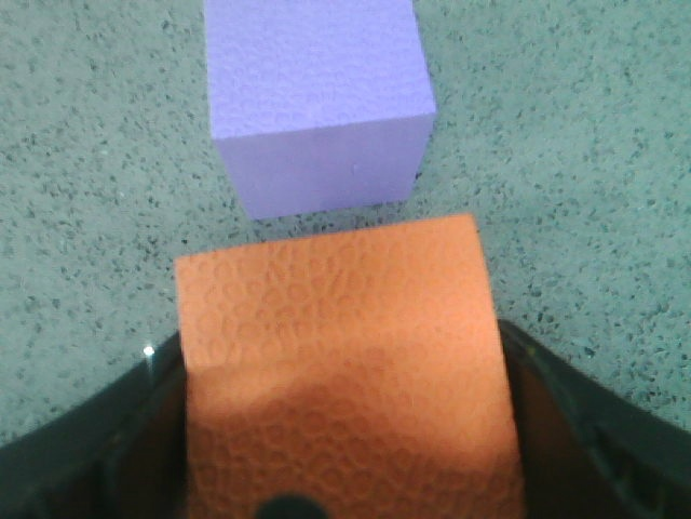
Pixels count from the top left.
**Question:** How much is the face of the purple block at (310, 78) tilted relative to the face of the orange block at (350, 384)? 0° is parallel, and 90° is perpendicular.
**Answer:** 8°

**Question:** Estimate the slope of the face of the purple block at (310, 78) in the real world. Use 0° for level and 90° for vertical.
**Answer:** 1°

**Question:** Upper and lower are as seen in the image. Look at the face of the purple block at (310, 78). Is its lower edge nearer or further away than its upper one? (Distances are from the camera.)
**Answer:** nearer

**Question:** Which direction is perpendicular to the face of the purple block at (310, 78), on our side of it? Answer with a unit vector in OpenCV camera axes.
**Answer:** x=-0.01, y=-0.32, z=-0.95

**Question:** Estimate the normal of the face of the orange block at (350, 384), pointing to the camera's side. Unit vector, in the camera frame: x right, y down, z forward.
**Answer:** x=0.06, y=-0.20, z=-0.98

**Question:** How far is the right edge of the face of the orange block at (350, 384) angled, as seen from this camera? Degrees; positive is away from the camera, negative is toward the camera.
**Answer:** 4

